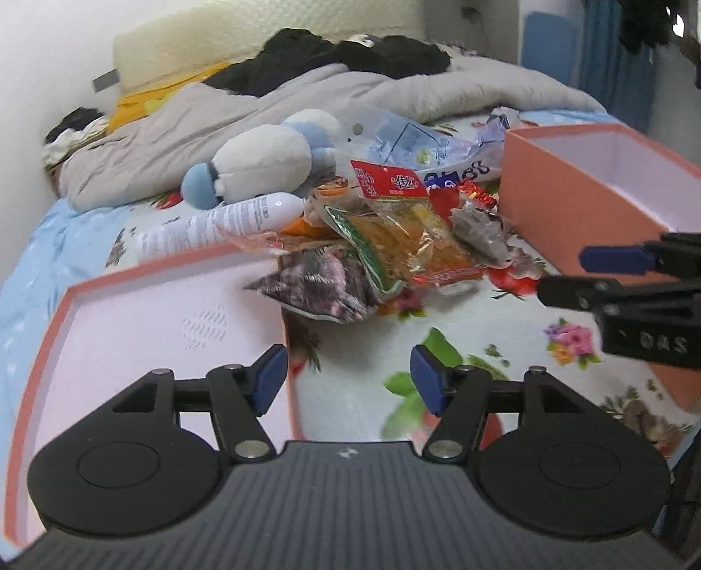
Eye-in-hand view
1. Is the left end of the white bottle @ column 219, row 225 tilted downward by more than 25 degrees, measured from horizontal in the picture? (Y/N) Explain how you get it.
Ends: left column 136, row 249; right column 303, row 203
Result: N
